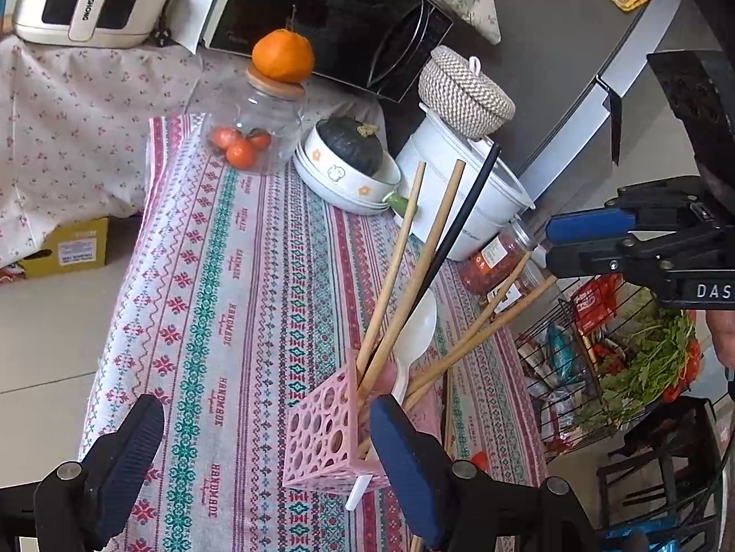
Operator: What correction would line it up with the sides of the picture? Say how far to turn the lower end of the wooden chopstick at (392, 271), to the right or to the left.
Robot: turn it 18 degrees right
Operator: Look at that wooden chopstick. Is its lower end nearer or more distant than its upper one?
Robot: more distant
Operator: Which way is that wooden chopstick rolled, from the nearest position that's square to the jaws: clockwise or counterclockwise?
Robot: CW
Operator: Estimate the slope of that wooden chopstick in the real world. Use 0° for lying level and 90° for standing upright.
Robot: 57 degrees
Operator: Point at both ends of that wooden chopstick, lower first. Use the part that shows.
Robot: (354, 380) and (423, 161)
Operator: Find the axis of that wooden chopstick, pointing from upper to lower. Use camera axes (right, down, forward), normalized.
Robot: [-0.30, 0.94, 0.19]
